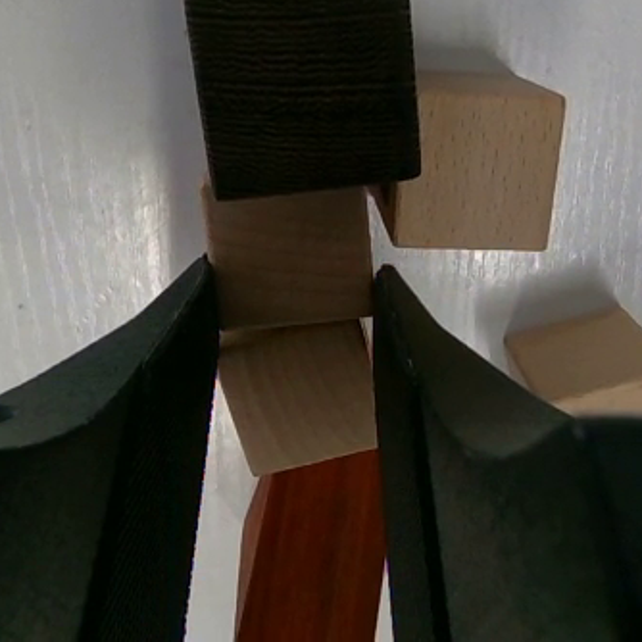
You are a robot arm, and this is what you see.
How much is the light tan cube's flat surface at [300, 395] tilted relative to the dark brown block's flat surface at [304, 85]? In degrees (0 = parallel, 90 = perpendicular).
10 degrees
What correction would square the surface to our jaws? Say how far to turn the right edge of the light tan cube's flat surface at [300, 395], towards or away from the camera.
turn it 7 degrees towards the camera
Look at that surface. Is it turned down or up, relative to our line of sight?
down
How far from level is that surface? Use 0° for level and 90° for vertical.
10 degrees
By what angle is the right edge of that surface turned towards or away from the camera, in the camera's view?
5 degrees away from the camera
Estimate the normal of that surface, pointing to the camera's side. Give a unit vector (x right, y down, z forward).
x=0.11, y=0.30, z=-0.95
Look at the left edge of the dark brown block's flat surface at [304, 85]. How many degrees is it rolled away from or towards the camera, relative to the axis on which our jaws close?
3 degrees towards the camera
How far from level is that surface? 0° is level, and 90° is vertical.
0 degrees
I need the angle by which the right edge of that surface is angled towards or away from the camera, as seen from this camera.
1 degree away from the camera
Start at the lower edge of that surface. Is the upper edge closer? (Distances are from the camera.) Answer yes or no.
yes
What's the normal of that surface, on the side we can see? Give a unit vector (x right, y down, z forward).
x=0.03, y=0.45, z=-0.89
